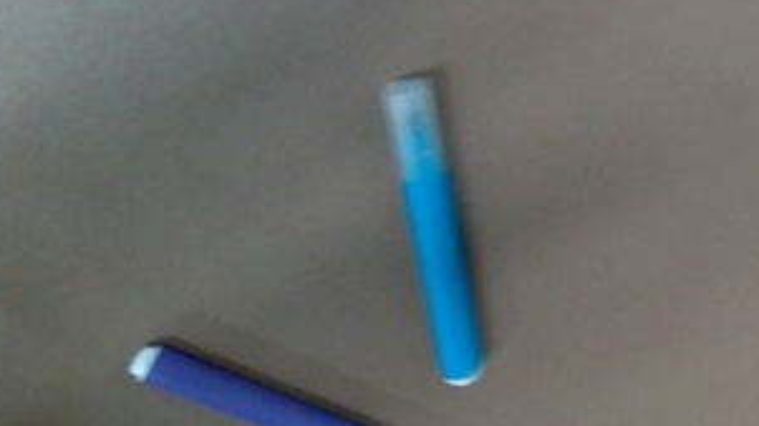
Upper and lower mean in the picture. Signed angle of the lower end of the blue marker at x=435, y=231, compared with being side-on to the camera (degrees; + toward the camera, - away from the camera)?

-29

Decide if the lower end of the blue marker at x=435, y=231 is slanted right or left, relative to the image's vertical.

right

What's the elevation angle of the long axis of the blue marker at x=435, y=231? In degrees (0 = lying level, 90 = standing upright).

4 degrees

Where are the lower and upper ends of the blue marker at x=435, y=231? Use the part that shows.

x=465, y=384 and x=406, y=79

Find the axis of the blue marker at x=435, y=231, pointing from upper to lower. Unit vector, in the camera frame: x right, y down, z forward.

(0.19, 0.87, 0.45)

